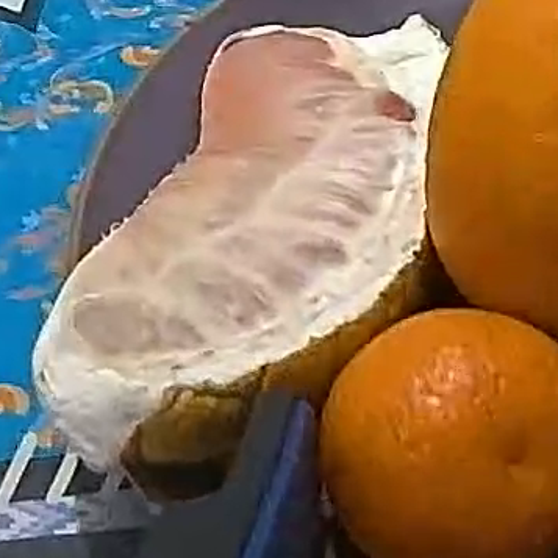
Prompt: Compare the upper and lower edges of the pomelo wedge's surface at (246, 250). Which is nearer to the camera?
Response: Lower.

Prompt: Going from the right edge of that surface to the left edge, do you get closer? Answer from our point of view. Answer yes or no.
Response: No.

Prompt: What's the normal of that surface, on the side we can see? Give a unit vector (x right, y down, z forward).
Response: [-0.16, -0.76, -0.63]

